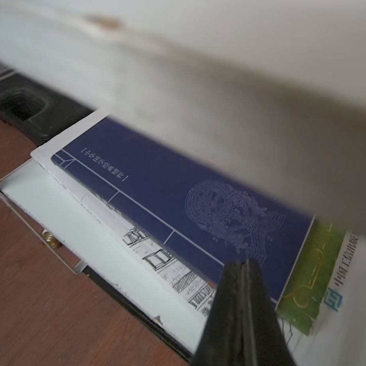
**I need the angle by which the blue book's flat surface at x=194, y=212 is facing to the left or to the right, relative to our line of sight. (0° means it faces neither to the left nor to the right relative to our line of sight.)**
Left by 12 degrees.

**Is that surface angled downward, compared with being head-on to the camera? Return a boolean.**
False

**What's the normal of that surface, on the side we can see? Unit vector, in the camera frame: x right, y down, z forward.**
[-0.22, -0.55, -0.81]

